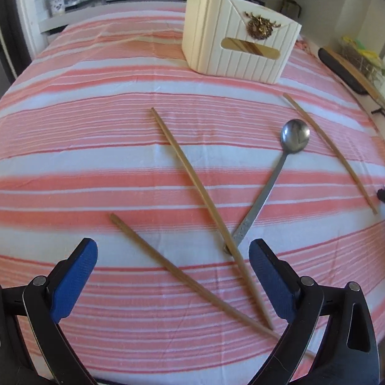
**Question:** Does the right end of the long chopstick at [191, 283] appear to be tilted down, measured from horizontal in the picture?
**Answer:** Yes

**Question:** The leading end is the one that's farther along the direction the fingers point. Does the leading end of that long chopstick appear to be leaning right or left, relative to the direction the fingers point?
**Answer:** Left

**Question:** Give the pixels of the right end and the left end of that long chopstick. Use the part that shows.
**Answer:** [279, 338] and [110, 214]

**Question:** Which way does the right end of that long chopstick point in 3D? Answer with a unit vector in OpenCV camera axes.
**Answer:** (0.80, 0.58, -0.16)

